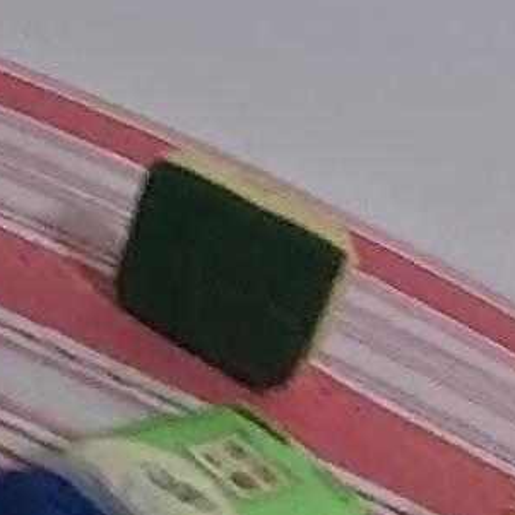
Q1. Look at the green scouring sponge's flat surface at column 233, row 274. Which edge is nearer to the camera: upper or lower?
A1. the upper edge

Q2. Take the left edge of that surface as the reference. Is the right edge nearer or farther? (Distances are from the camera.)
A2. nearer

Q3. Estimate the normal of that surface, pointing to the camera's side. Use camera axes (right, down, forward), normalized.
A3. [-0.25, 0.22, -0.94]

